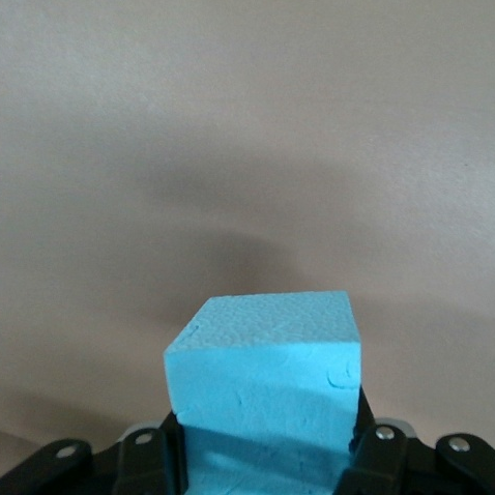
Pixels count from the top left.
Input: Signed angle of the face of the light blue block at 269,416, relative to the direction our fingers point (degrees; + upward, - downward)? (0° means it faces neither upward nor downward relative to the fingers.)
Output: -3
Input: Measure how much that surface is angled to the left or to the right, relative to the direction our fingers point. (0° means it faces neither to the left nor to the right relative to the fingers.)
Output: left by 1°
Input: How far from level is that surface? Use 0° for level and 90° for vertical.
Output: 6°
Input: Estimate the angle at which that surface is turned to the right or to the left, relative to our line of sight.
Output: left by 6°
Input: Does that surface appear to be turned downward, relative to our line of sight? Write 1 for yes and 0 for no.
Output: 1
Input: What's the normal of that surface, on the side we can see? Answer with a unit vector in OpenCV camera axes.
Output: x=-0.14, y=0.16, z=-0.98
